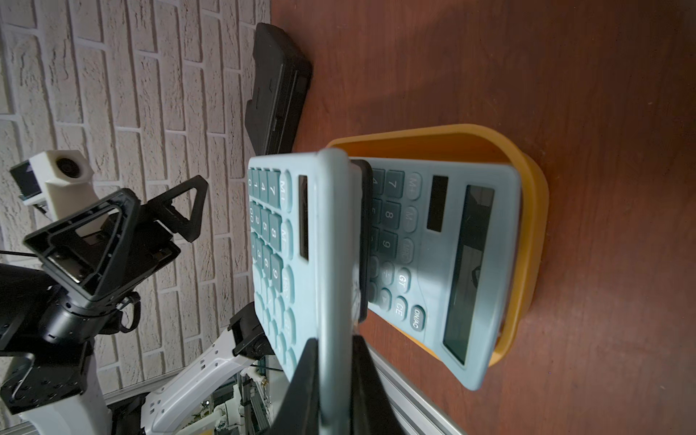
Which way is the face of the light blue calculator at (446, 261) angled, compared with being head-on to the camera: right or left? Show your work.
Normal (right, down, forward): (-0.68, 0.07, -0.73)
Result: left
